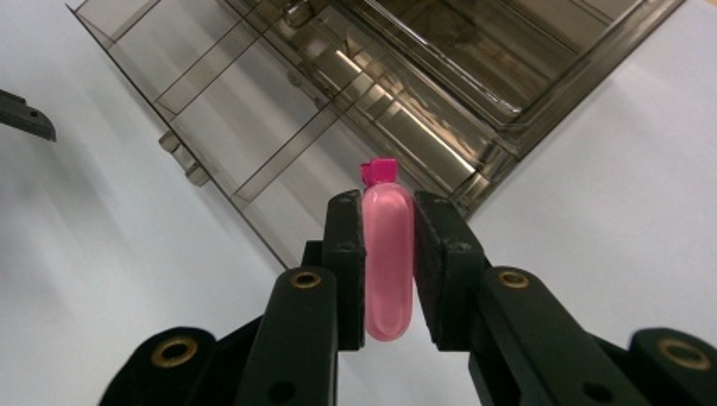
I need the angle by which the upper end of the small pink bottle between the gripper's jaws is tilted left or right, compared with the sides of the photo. 1° right.
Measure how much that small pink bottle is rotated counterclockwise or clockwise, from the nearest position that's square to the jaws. 0°.
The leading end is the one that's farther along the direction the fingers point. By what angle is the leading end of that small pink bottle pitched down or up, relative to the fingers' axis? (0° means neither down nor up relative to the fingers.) 75° up.
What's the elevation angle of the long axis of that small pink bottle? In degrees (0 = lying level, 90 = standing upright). 18°.
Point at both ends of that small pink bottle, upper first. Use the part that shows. <390, 159> and <388, 341>
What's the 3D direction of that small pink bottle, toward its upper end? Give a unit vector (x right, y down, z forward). [0.01, -1.00, -0.06]
